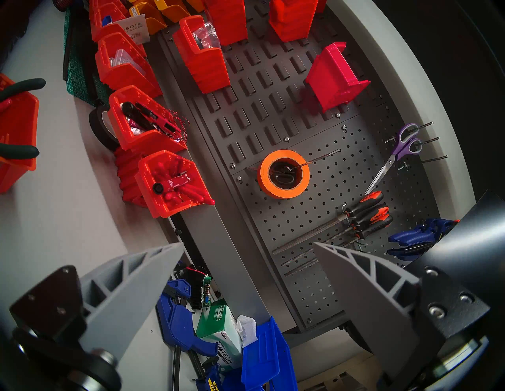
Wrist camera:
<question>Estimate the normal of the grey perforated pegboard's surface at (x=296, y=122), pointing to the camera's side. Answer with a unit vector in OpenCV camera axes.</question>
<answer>(0.00, 0.01, -1.00)</answer>
